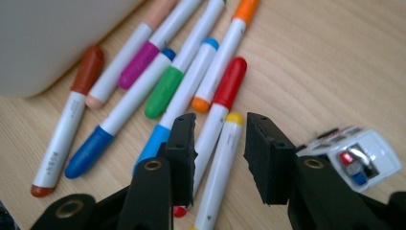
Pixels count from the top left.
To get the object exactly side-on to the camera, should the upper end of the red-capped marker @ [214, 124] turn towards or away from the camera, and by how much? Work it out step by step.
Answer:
Ends: upper [239, 56]; lower [188, 193]
Axis, lower to upper (right, down, forward): (0.35, -0.92, 0.17)
Result: turn it 10° towards the camera
